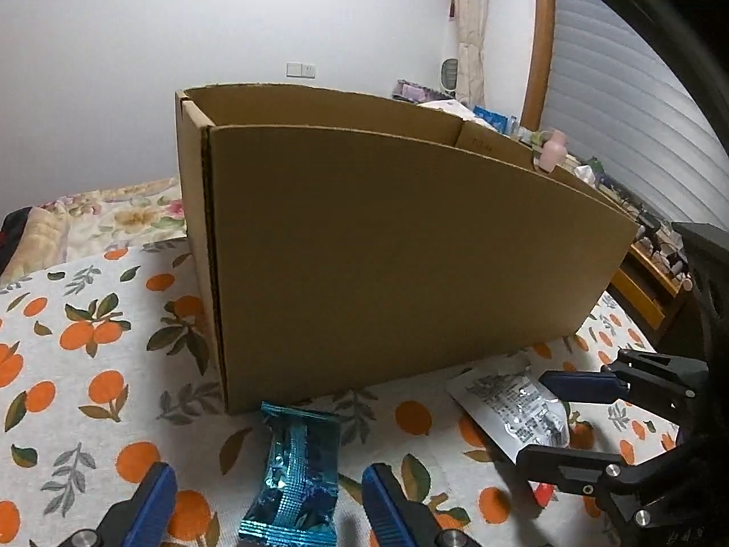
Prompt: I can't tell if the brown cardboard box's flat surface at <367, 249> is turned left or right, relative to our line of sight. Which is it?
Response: Right

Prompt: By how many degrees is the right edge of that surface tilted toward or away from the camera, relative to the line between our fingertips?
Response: 15 degrees away

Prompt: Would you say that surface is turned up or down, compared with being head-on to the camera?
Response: Down

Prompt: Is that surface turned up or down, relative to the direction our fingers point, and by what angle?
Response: 38 degrees down

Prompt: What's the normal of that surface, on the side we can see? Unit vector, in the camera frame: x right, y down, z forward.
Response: x=0.43, y=0.59, z=-0.68

